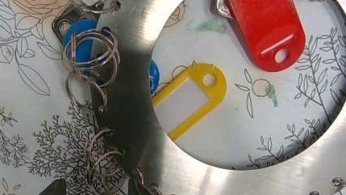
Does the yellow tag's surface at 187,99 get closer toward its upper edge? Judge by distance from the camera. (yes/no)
Yes

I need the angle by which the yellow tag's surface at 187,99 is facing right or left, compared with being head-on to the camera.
7 degrees right

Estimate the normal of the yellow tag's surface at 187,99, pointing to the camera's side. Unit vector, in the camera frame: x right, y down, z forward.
x=0.07, y=0.15, z=-0.99

